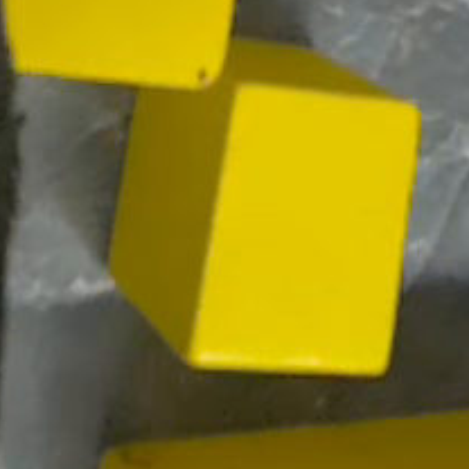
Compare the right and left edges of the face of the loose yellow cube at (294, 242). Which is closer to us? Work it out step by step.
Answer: Normal (right, down, forward): (0.45, 0.31, -0.84)
Result: left
